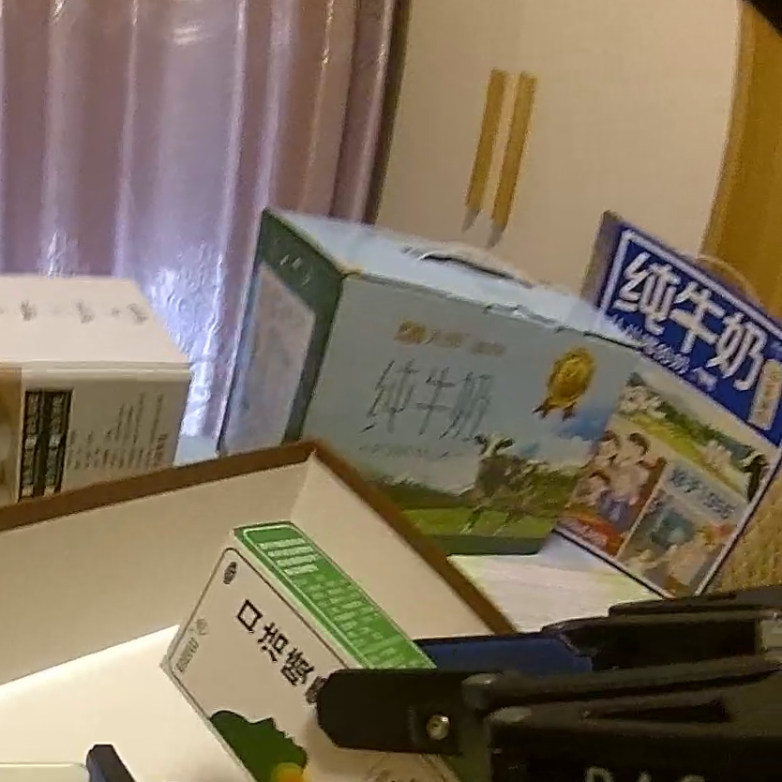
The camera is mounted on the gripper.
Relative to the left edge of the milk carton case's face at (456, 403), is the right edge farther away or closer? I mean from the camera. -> farther away
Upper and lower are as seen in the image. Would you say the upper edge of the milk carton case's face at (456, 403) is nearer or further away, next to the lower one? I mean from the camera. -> nearer
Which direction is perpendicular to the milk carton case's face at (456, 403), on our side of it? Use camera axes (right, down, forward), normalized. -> (0.45, 0.51, -0.73)
